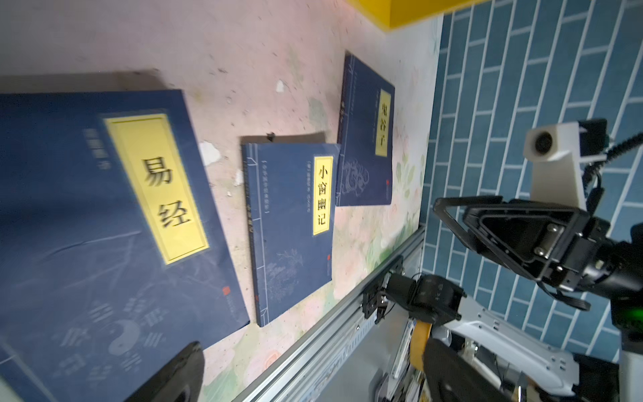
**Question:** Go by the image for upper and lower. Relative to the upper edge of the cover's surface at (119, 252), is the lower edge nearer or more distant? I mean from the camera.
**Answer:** more distant

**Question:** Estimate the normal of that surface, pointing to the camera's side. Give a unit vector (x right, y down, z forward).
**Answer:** x=0.73, y=0.16, z=-0.66

